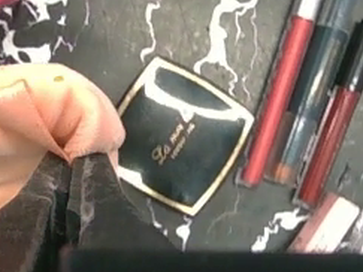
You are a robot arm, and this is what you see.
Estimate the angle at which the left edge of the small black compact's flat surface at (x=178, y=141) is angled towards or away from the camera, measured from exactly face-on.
4 deg towards the camera
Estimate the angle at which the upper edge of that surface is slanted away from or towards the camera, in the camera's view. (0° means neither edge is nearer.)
3 deg towards the camera
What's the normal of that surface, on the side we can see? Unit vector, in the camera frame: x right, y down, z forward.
(0.07, 0.04, -1.00)
